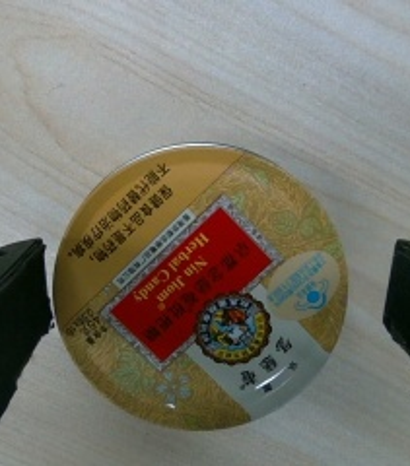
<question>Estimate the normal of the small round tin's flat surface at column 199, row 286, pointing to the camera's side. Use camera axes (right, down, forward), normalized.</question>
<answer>(0.06, 0.15, -0.99)</answer>
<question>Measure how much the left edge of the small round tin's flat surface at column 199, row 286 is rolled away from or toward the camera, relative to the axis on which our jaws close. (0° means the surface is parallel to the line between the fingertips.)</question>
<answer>0°</answer>
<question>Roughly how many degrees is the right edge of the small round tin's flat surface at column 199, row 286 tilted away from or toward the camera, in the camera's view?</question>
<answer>3° away</answer>
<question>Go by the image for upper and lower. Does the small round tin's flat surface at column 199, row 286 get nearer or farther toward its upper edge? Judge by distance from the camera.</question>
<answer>Nearer</answer>
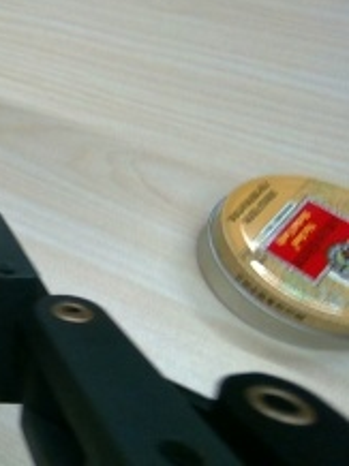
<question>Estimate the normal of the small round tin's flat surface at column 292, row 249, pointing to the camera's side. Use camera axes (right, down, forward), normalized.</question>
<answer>(0.35, -0.56, -0.75)</answer>
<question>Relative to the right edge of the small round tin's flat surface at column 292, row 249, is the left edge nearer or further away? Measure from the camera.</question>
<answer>Nearer</answer>
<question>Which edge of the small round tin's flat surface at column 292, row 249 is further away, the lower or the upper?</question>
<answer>Upper</answer>
